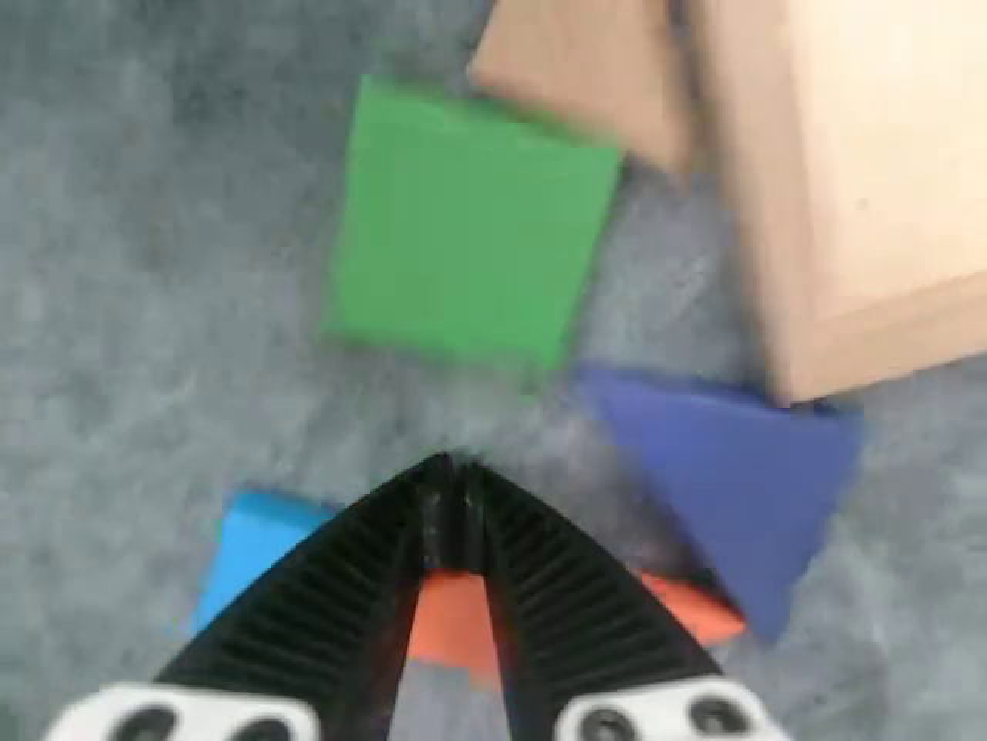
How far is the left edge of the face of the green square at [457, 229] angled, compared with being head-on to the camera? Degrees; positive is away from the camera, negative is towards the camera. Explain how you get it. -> Normal (right, down, forward): (0.06, 0.37, -0.93)
Result: -1
